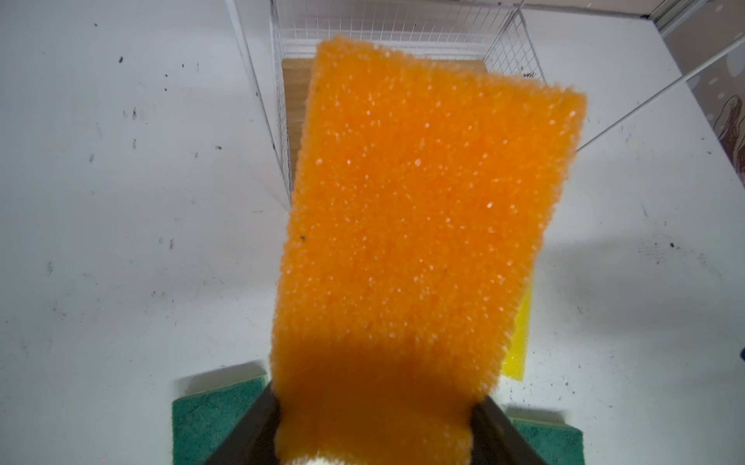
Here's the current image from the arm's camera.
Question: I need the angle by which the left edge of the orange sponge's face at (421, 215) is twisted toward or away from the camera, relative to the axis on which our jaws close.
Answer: Away from the camera by 3°.

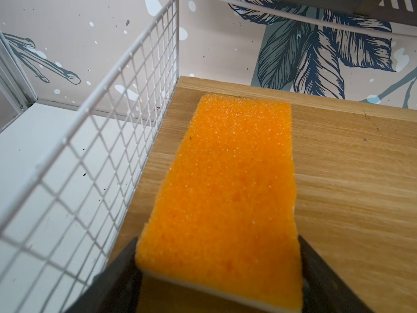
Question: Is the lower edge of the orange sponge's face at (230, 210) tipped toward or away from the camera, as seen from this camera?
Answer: Toward the camera.

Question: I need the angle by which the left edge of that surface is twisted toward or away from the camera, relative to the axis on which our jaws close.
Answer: Toward the camera by 2°.

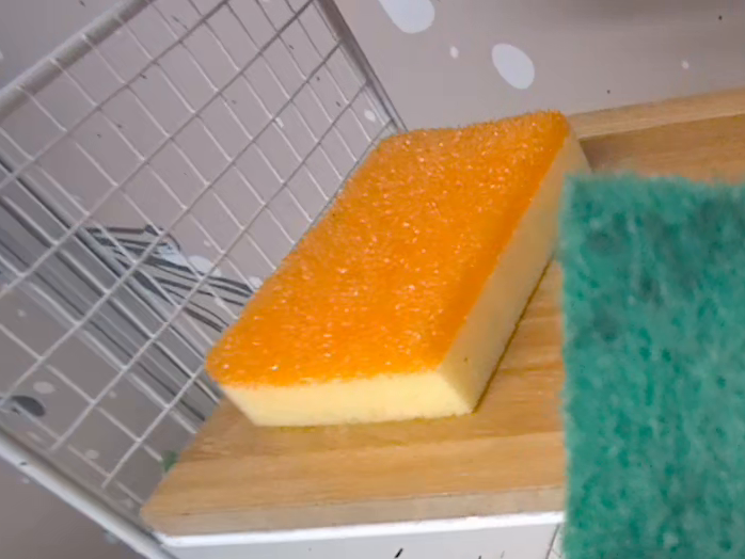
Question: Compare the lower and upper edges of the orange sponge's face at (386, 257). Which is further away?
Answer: The upper edge.

